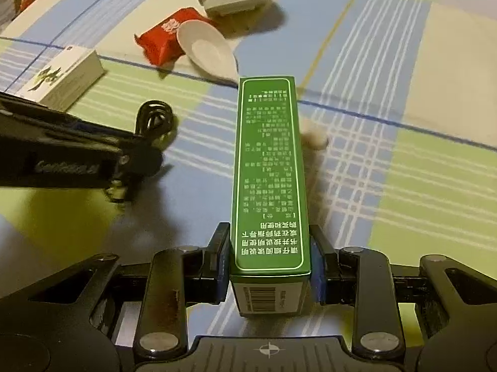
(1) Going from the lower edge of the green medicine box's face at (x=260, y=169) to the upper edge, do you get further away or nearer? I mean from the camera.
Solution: further away
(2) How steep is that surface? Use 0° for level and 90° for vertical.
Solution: 2°
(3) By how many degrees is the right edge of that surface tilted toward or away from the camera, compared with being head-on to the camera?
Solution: toward the camera by 6°
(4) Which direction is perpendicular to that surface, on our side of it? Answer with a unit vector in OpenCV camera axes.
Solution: x=-0.11, y=-0.53, z=-0.84
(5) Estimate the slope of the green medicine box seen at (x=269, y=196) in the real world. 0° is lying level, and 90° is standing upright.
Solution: 0°
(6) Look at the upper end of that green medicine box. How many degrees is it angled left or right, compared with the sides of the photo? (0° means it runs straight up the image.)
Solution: left by 1°
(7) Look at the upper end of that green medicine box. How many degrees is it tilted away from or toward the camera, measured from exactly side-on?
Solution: away from the camera by 34°
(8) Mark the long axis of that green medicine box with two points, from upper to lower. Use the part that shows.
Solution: (x=266, y=77) and (x=271, y=315)
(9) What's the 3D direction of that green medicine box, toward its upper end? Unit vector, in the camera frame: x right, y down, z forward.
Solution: x=0.01, y=-0.85, z=0.53
